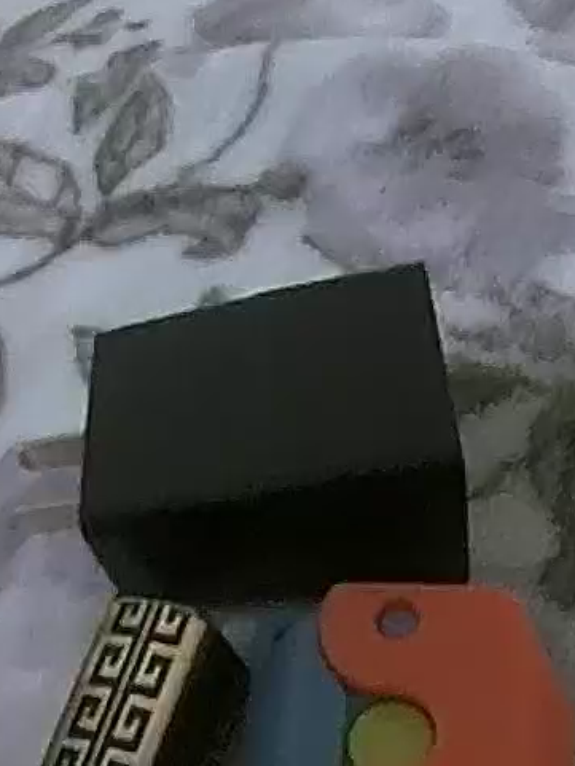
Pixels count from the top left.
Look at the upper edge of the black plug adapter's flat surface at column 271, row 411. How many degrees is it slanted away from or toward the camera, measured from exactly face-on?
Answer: away by 39 degrees
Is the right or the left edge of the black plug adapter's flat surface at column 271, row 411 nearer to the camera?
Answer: right
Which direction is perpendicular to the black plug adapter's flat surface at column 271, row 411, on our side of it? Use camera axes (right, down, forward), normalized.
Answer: [-0.22, -0.64, -0.74]
